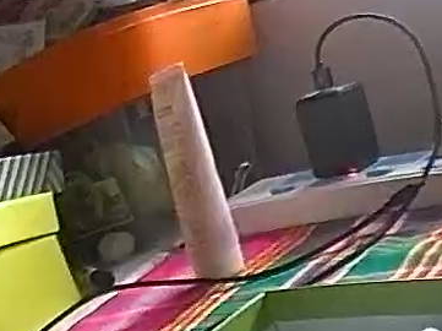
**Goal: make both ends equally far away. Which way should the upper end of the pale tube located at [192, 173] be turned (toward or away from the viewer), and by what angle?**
turn it away from the viewer by 5°

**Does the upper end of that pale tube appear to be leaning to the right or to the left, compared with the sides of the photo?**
left

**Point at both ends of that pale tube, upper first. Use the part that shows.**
[166, 66] and [223, 281]

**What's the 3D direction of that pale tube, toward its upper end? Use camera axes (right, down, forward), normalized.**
[-0.28, -0.96, -0.08]

